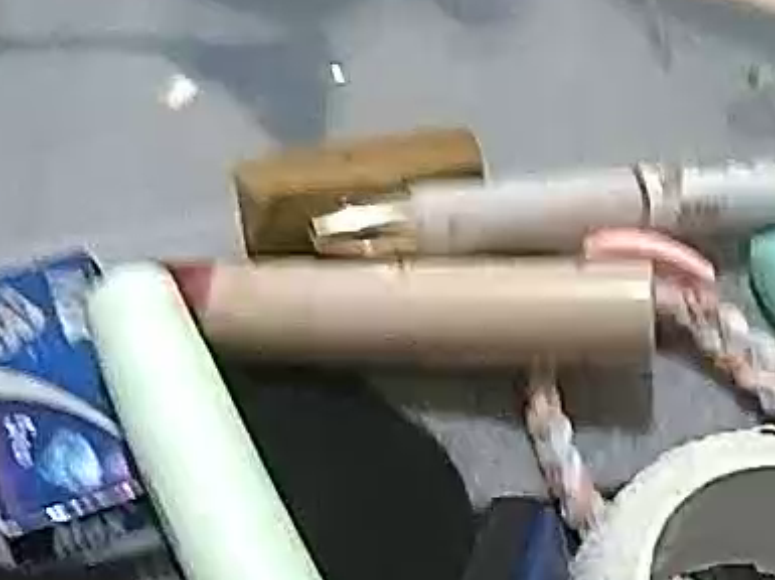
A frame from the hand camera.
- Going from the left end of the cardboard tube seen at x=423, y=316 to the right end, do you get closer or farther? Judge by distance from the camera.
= closer
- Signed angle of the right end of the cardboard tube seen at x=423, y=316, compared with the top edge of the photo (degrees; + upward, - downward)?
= -1
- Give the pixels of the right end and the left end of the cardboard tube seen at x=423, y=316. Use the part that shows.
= x=673, y=317 and x=175, y=312
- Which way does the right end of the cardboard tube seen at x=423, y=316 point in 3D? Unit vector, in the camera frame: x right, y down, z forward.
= (0.98, 0.00, -0.20)
